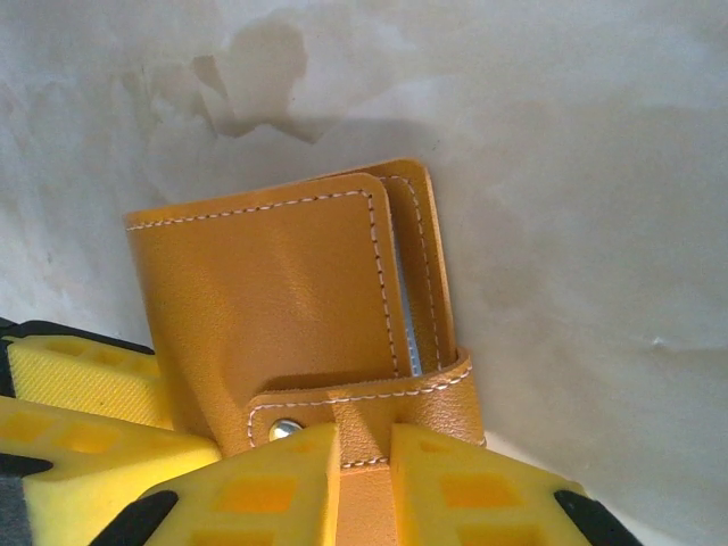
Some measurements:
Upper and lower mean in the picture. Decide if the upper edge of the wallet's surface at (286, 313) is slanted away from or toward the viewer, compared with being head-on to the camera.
Toward

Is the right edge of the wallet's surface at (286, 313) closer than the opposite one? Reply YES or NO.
YES

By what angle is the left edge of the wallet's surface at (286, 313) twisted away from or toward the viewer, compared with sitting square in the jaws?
15° away

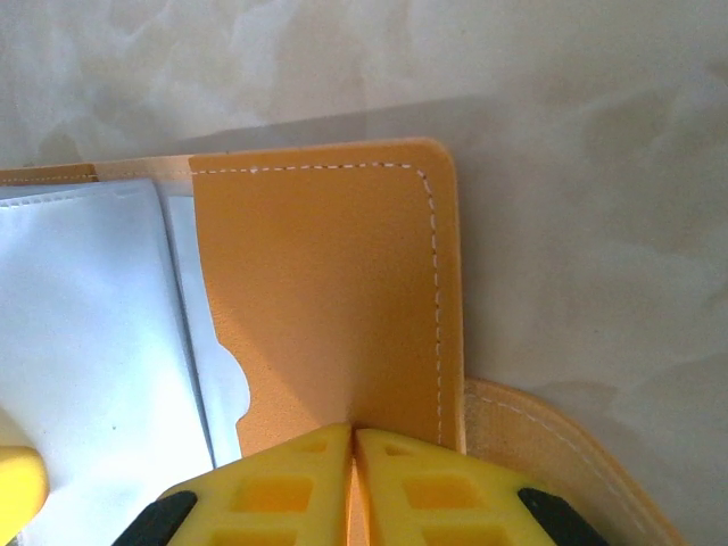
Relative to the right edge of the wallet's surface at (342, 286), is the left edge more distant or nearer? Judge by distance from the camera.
More distant

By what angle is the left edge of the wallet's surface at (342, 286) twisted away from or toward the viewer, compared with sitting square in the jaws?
31° away

